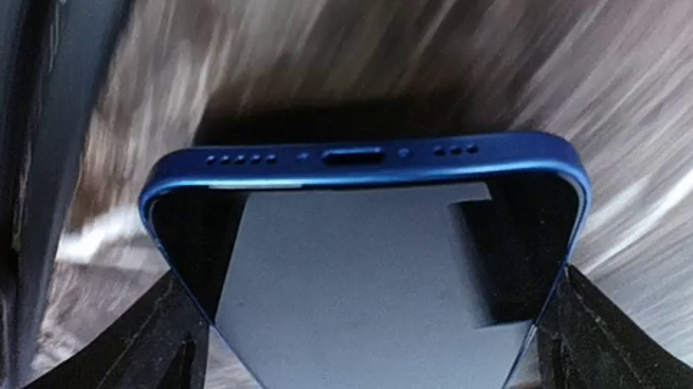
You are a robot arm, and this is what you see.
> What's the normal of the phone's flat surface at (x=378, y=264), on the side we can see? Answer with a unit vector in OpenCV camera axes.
(-0.05, 0.75, -0.66)
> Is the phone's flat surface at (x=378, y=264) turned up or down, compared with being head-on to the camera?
Down
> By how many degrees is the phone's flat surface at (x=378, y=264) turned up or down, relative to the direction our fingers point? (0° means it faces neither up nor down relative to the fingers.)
6 deg down
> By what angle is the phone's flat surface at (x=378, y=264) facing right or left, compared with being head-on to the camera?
0 deg
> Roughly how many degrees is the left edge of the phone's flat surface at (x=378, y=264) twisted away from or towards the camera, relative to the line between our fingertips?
0 deg
